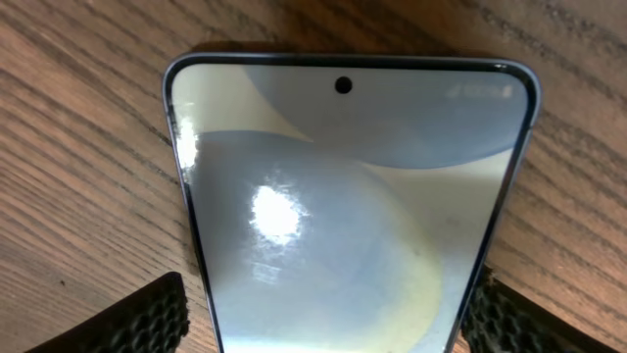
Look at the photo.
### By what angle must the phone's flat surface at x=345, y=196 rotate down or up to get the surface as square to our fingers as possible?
Turn it up by 1°

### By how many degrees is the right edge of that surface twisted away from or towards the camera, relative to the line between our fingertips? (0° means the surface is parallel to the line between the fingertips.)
Towards by 3°

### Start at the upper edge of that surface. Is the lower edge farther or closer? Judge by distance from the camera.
Farther

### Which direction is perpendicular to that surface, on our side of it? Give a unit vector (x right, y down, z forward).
[-0.06, 0.45, -0.89]

